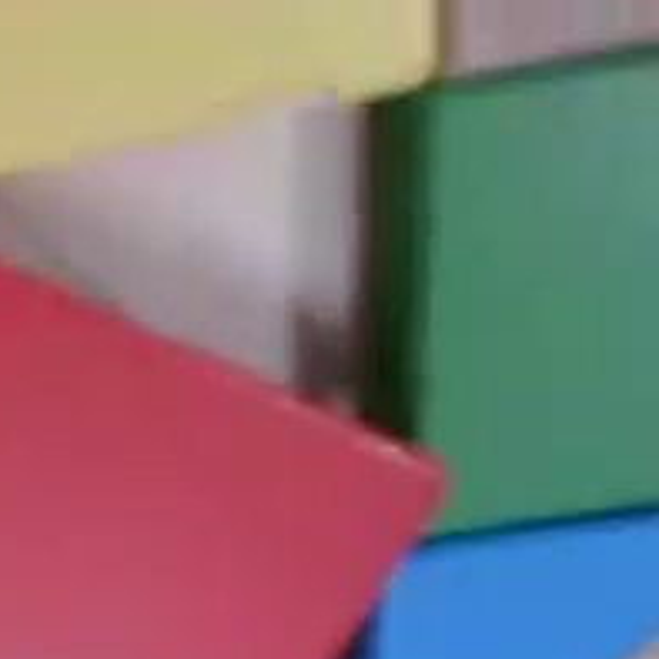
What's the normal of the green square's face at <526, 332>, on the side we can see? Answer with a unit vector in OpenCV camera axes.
x=0.39, y=0.12, z=-0.91

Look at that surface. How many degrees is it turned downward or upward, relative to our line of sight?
down by 9°

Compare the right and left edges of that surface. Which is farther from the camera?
right

